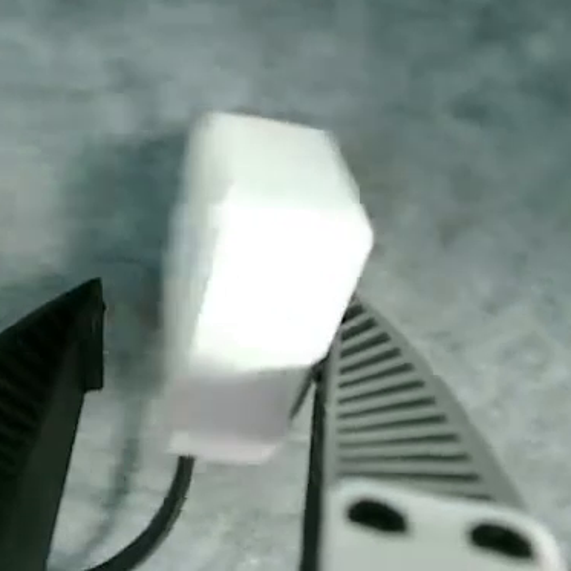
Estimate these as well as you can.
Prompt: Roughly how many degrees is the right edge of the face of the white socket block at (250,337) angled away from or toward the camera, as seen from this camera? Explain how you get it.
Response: Normal (right, down, forward): [0.13, 0.66, -0.74]
Result: Away by 7°

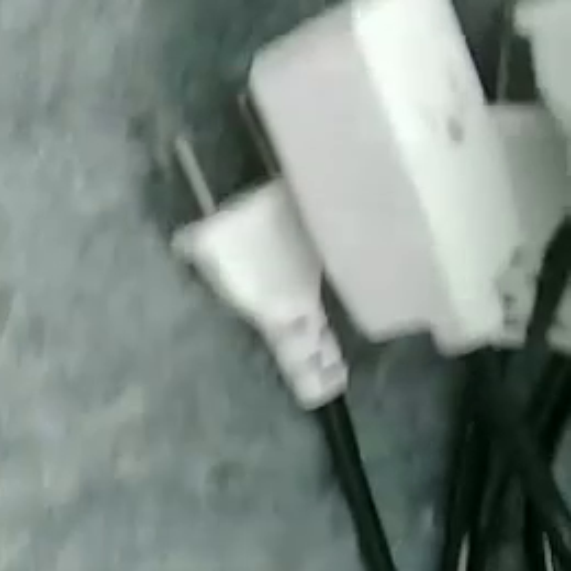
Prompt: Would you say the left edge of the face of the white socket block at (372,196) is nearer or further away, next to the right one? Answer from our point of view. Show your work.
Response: Normal (right, down, forward): [-0.28, 0.37, -0.89]
Result: Further away

